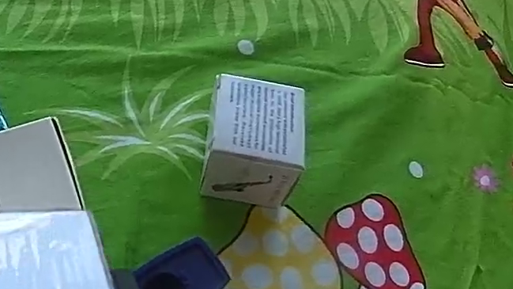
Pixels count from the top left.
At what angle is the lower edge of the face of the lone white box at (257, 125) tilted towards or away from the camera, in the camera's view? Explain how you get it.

Normal (right, down, forward): [0.23, -0.50, -0.84]
Result: towards the camera by 33°

